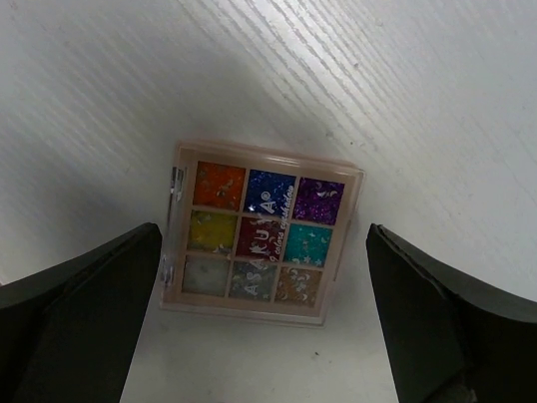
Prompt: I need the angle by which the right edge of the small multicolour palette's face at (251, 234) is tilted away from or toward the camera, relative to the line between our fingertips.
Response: 6 degrees away from the camera

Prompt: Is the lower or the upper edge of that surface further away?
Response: The lower edge

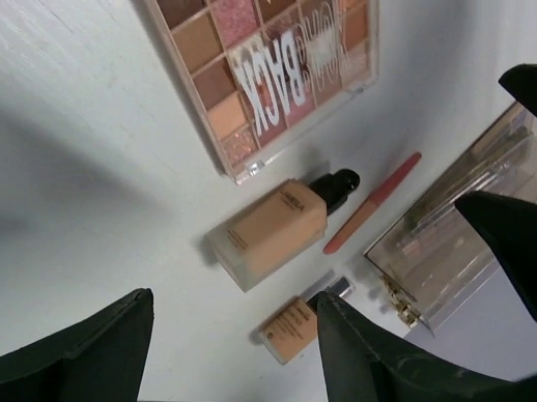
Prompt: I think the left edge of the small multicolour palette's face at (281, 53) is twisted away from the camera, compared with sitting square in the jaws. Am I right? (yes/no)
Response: No

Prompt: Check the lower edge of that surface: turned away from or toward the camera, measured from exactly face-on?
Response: Away from the camera

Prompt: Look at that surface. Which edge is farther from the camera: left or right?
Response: The right edge

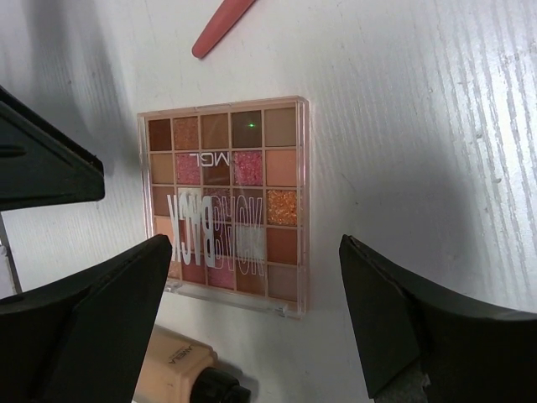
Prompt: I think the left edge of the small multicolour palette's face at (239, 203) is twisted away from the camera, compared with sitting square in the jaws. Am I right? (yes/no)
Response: Yes

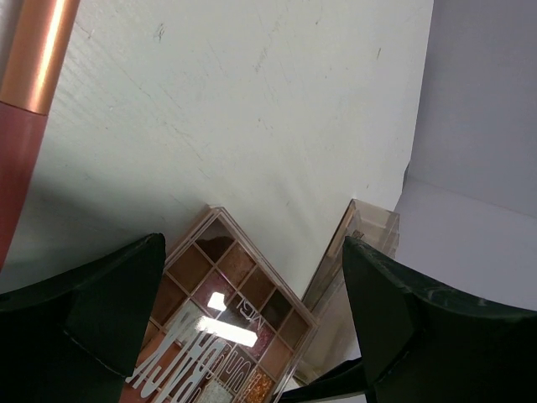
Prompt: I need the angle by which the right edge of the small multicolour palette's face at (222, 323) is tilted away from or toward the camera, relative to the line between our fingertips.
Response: 41 degrees away from the camera

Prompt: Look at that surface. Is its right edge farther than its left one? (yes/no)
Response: Yes

